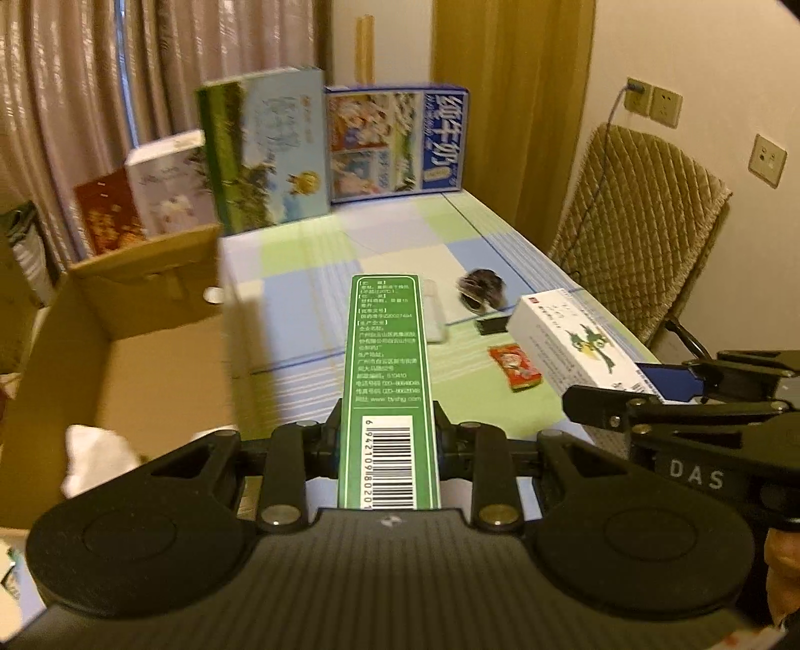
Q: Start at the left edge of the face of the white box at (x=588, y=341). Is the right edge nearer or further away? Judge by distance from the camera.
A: Further away.
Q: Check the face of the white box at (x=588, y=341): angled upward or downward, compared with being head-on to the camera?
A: Up.
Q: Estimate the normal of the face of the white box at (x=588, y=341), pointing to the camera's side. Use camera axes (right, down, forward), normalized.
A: x=0.11, y=-0.69, z=-0.72
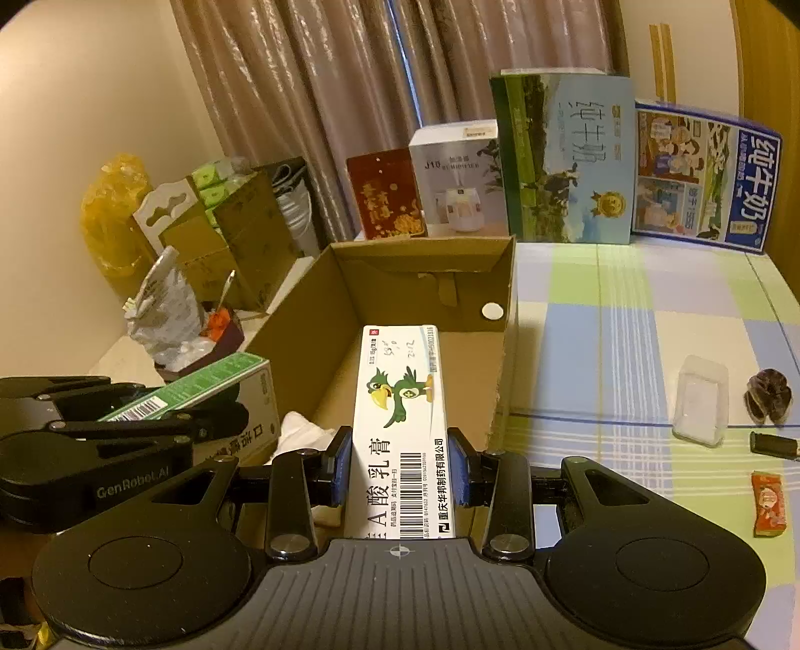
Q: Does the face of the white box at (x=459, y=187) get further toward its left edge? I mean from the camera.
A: Yes.
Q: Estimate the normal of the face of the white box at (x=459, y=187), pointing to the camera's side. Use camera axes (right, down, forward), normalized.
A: x=-0.26, y=0.68, z=-0.69
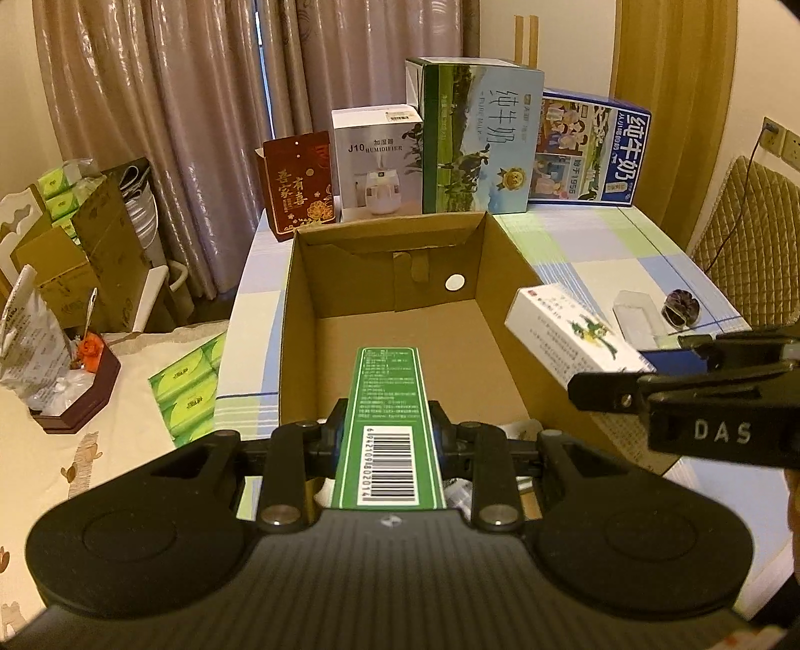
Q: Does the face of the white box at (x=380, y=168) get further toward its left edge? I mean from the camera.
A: No.
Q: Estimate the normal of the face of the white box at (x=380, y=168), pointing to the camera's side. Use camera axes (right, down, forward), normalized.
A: x=0.20, y=0.70, z=-0.69
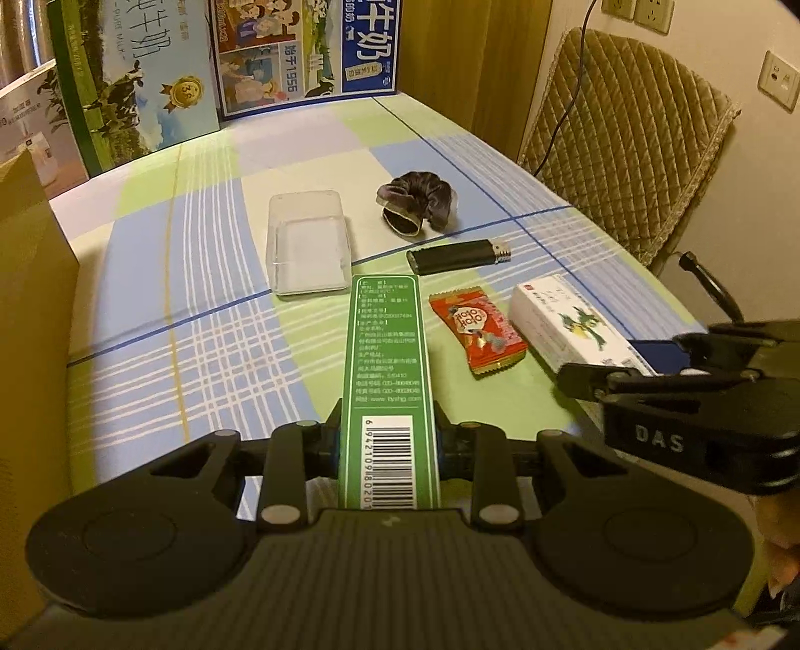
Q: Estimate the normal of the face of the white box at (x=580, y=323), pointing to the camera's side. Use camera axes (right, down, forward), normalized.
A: x=-0.02, y=-0.69, z=-0.72
